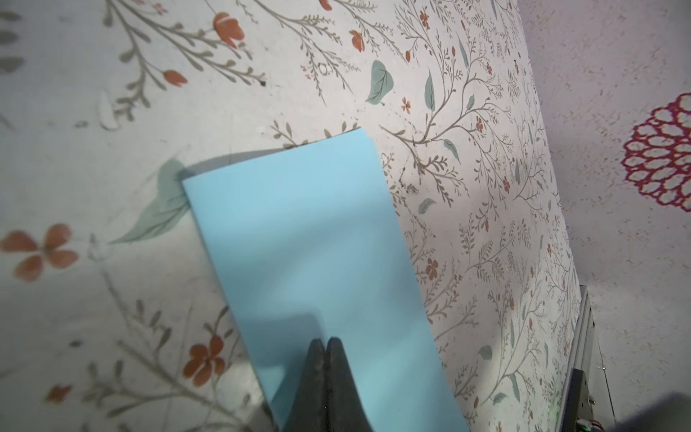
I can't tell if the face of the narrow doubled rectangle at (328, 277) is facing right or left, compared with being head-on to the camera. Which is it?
Right.
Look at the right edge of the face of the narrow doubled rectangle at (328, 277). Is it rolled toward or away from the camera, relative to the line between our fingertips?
Away.
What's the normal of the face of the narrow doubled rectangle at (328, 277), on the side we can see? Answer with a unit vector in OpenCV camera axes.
(0.66, -0.12, -0.74)
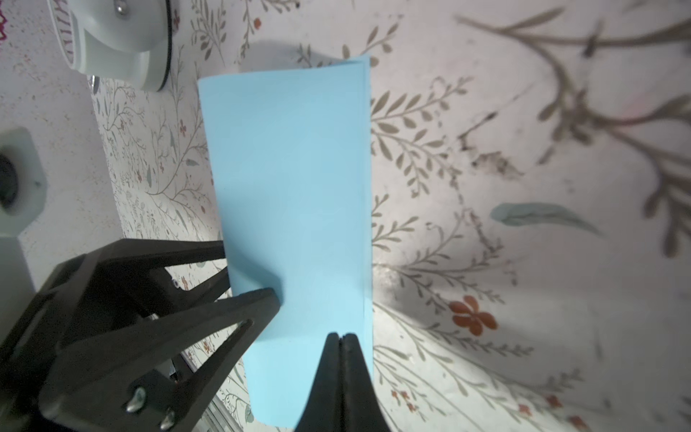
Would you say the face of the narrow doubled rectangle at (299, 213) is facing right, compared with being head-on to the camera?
No.
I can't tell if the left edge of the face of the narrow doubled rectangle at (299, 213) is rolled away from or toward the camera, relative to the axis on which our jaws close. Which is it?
Away.
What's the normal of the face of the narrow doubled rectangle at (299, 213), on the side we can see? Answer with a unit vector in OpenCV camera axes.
(-0.28, 0.26, -0.93)
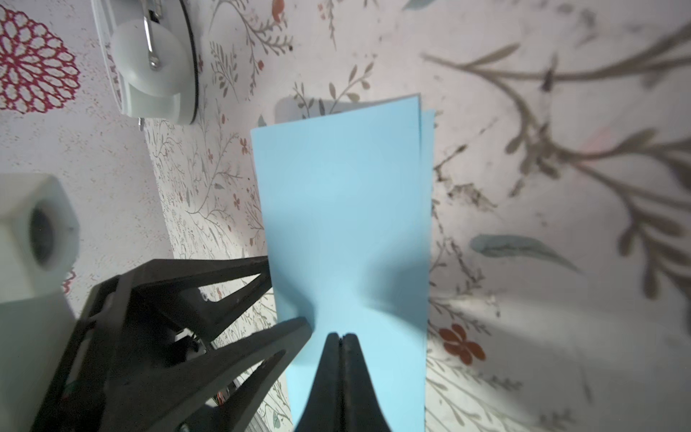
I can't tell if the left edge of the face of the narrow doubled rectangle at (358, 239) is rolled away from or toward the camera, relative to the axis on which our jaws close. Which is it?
Away.
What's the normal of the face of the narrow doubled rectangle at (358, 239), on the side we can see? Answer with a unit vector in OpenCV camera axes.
(-0.52, 0.25, -0.81)
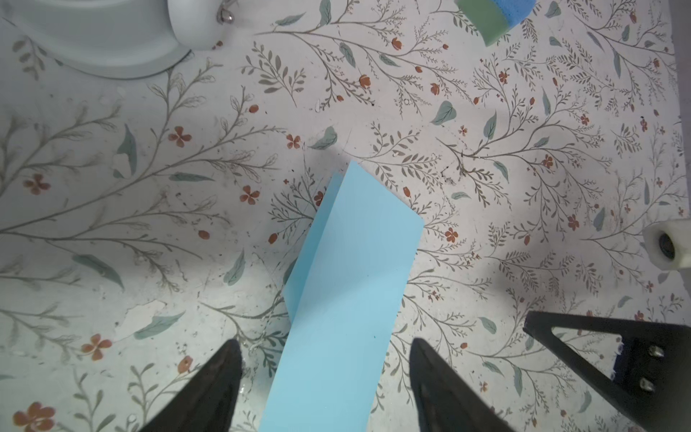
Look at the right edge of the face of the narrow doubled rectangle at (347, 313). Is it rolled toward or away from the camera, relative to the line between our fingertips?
Away.
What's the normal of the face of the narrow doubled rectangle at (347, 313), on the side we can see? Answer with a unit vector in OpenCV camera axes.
(0.49, -0.04, -0.87)
